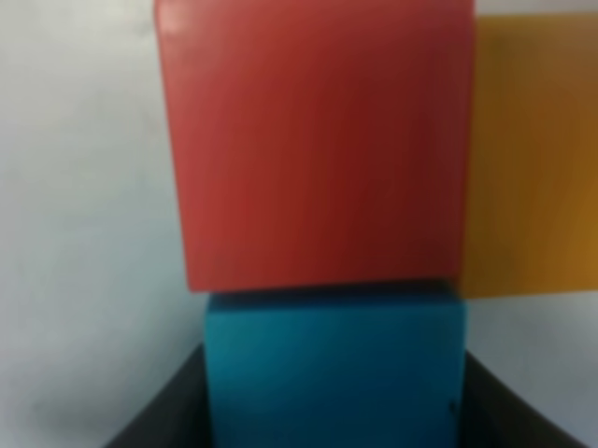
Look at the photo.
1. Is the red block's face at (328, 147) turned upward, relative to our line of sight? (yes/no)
no
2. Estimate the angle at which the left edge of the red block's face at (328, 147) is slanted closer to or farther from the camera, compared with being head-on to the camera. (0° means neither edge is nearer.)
6° closer
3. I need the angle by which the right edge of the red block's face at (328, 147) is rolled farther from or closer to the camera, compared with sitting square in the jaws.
3° farther
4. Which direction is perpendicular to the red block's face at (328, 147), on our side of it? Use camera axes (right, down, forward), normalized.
(0.06, 0.32, -0.95)
